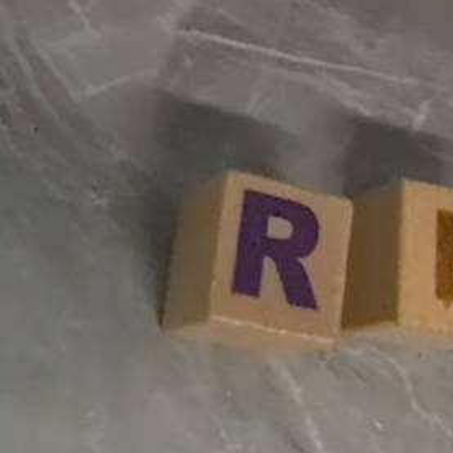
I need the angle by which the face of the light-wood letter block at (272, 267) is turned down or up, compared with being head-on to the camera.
7 deg up
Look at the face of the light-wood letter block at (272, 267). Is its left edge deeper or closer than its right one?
closer
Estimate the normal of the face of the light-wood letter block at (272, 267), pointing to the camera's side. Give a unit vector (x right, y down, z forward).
x=0.33, y=-0.14, z=-0.93
